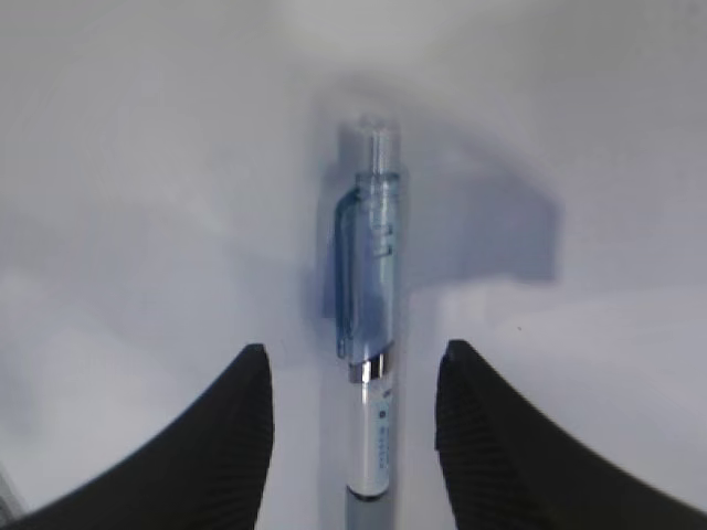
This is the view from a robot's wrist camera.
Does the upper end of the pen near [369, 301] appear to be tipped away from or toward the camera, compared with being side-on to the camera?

Toward.

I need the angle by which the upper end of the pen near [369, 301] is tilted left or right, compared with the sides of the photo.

Right by 1 degree.

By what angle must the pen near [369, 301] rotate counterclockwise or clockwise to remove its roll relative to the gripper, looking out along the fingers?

Turn it counterclockwise by 1 degree.

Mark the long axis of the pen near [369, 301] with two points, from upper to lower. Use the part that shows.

[372, 117] and [365, 500]

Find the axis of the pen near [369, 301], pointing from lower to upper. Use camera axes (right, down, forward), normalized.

[0.01, -0.97, -0.22]

